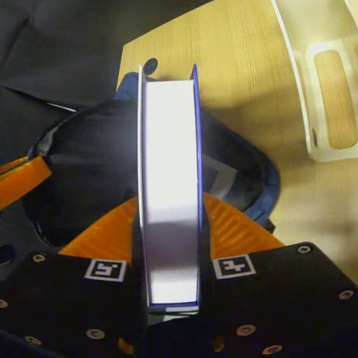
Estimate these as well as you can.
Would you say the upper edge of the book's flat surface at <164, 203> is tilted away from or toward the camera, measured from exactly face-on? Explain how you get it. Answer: Normal (right, down, forward): [0.01, 0.13, -0.99]
Result: toward
